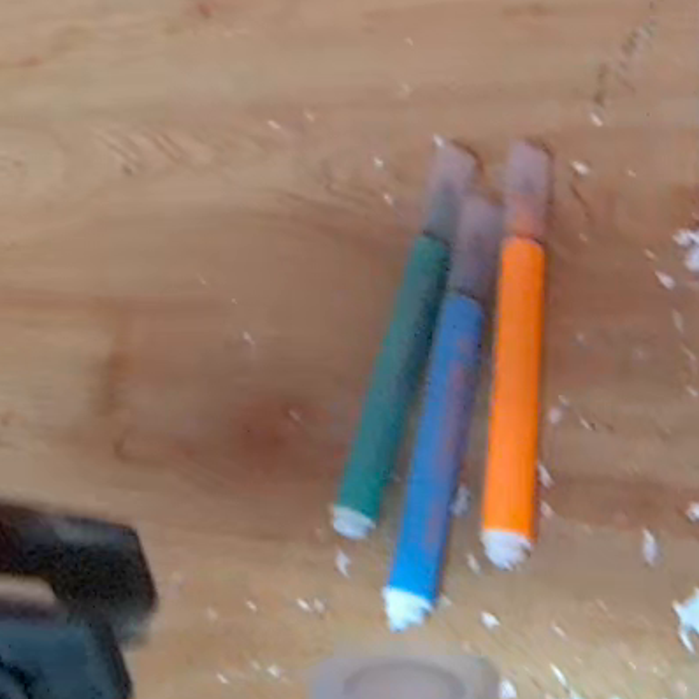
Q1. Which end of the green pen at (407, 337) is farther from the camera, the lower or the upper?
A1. the upper end

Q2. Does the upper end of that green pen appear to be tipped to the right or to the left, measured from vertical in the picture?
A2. to the right

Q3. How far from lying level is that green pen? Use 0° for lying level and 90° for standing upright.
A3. 1°

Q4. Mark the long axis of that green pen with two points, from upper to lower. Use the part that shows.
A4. (461, 146) and (350, 538)

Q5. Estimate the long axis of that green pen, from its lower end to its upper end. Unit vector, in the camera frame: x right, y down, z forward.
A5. x=0.30, y=-0.91, z=0.30

